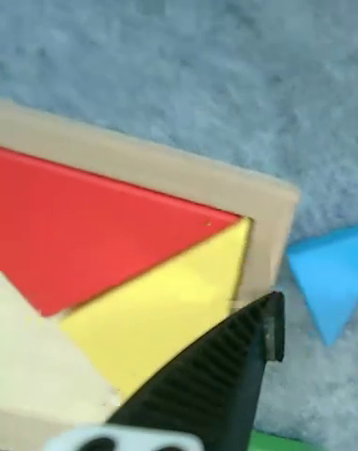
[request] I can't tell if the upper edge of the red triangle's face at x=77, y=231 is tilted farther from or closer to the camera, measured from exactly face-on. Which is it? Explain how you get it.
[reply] Normal (right, down, forward): (-0.29, 0.36, -0.89)
Result: closer to the camera
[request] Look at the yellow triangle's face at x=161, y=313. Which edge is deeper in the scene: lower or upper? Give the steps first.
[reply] Normal (right, down, forward): (-0.28, 0.39, -0.88)
Result: the lower edge
